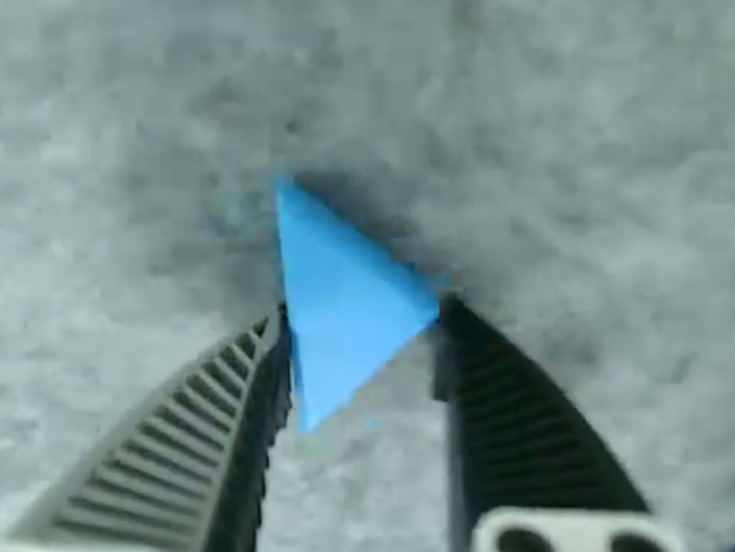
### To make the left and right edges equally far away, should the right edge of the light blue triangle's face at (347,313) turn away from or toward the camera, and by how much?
Turn it away from the camera by 2 deg

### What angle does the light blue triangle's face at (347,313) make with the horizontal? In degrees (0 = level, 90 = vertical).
4 deg

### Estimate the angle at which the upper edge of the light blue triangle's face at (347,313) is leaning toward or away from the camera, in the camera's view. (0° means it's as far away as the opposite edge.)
Toward by 30 deg

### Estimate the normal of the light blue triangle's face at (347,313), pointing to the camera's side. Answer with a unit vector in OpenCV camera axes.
(0.00, 0.46, -0.89)

